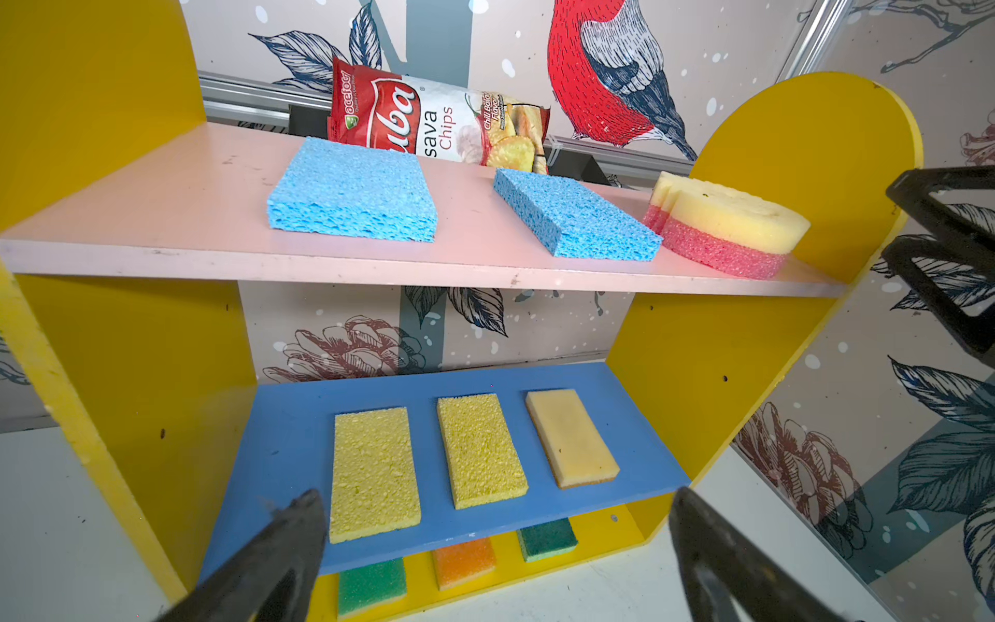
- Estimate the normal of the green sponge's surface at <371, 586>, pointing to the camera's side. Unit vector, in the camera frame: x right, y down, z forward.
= (0.21, -0.75, -0.62)
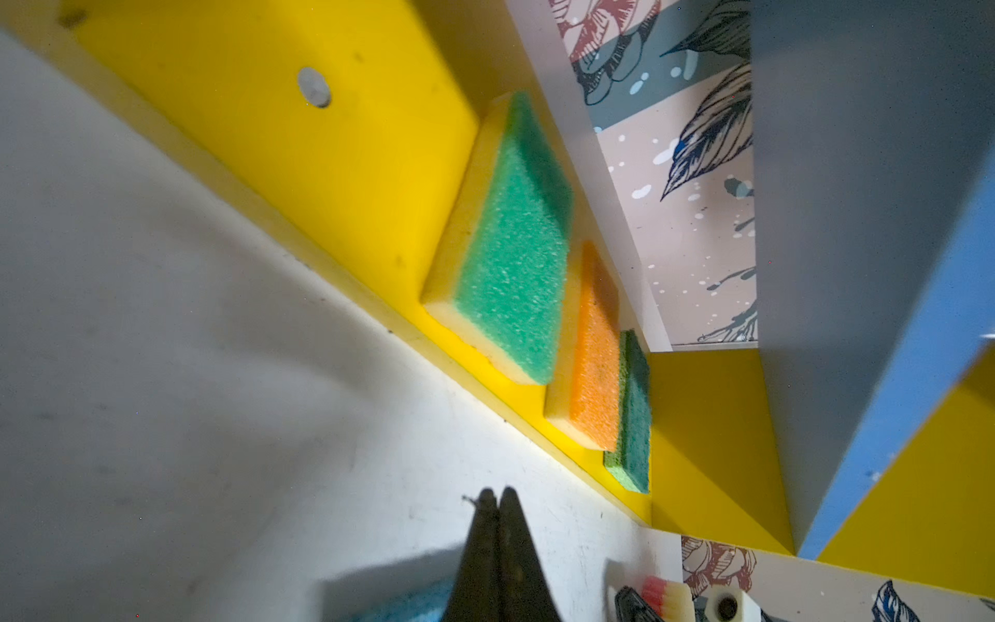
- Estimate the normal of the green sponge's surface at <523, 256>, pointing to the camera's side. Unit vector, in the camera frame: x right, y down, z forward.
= (0.82, -0.10, -0.56)
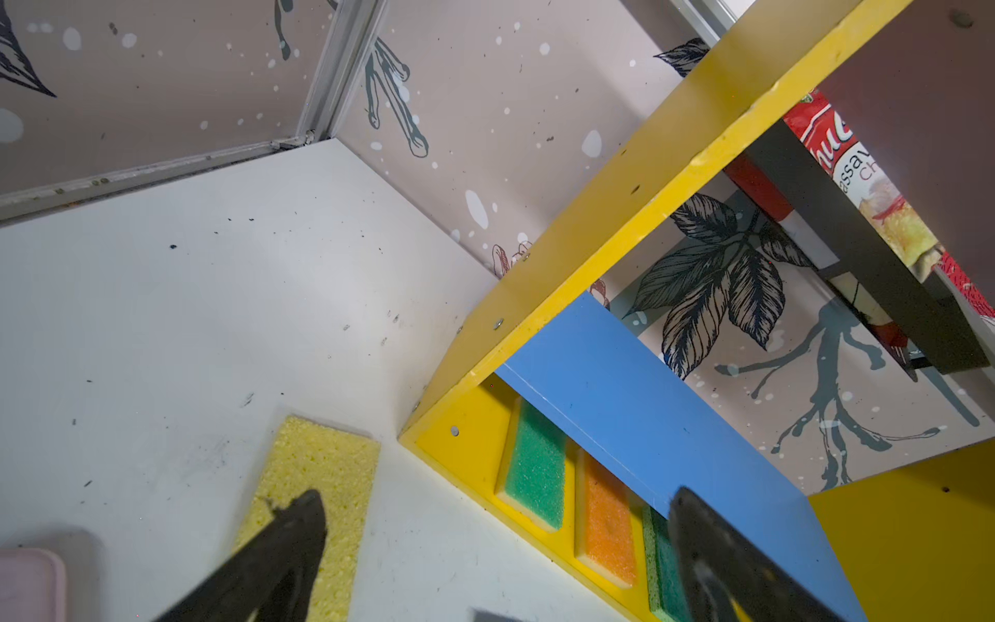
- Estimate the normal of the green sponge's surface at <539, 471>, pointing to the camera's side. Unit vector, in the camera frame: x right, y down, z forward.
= (0.58, -0.59, -0.56)
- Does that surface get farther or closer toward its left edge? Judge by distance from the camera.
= closer
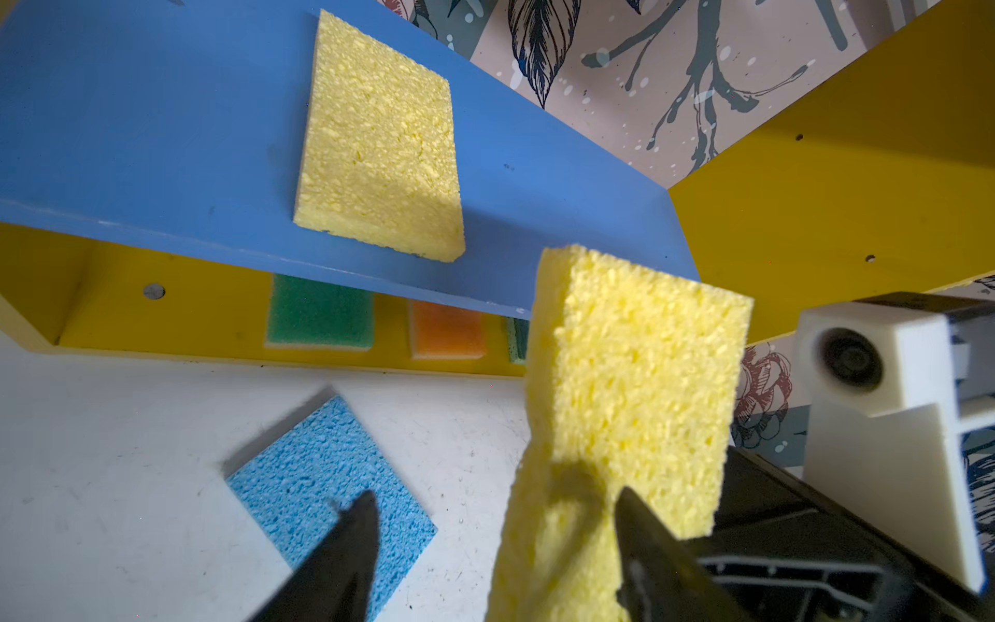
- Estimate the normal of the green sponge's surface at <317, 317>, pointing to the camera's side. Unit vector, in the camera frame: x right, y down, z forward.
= (0.58, -0.33, -0.75)
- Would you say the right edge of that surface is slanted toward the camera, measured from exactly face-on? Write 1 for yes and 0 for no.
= 0
